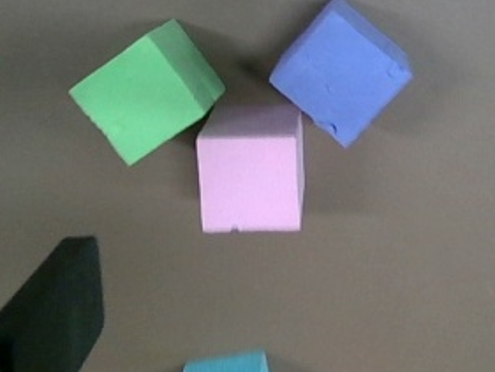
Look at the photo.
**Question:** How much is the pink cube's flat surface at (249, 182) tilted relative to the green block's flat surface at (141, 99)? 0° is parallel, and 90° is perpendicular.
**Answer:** 1°

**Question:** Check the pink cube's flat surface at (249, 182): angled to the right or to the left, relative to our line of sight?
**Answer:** to the left

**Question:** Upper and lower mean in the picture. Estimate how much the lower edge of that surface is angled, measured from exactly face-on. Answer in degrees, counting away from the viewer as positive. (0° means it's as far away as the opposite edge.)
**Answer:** 23

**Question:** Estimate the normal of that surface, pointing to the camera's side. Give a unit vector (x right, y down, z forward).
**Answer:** [-0.15, 0.39, -0.91]

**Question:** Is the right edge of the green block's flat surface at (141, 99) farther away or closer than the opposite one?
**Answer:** closer

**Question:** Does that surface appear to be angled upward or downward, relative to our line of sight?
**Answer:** downward

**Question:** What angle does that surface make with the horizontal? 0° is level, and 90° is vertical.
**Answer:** 1°

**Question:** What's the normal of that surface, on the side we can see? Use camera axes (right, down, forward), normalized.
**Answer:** [-0.14, 0.41, -0.90]

